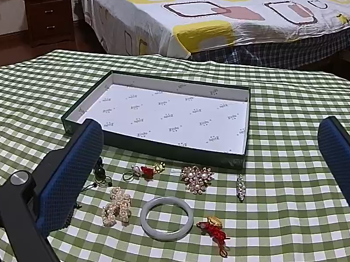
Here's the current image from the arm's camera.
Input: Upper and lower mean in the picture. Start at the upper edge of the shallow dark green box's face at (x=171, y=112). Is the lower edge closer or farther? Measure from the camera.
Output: closer
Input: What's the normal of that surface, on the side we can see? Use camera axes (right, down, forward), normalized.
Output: (-0.03, -0.76, -0.64)
